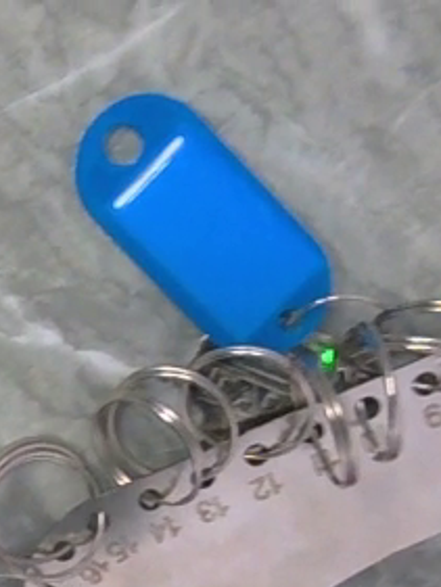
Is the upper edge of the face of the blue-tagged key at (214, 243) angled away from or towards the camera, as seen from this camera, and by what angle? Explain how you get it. Normal (right, down, forward): (0.11, 0.15, -0.98)
Result: towards by 6°
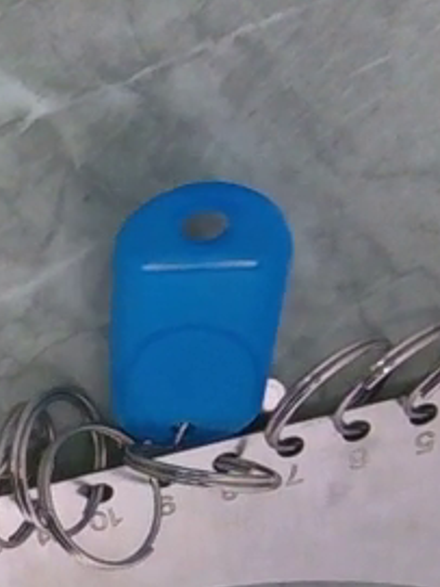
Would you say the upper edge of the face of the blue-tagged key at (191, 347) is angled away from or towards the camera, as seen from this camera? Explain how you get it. Normal (right, down, forward): (0.12, 0.60, -0.79)
Result: towards
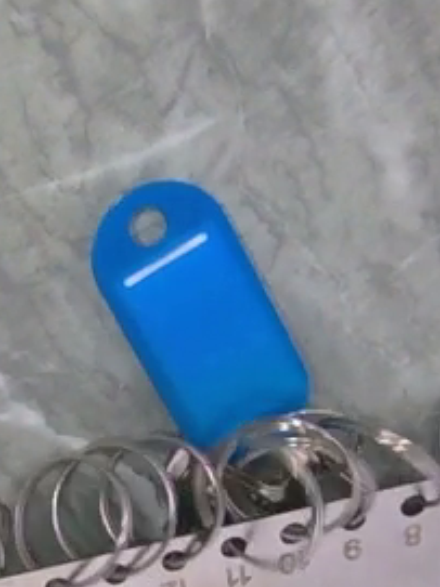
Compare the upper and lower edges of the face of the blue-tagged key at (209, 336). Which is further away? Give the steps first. Normal (right, down, forward): (0.24, 0.23, -0.94)
Result: lower
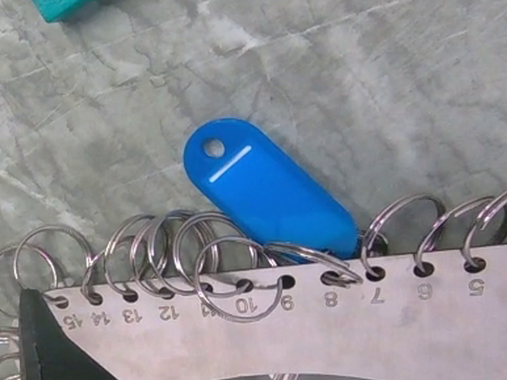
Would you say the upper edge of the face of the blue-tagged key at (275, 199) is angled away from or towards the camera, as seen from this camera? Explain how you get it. Normal (right, down, forward): (-0.04, 0.31, -0.95)
Result: towards
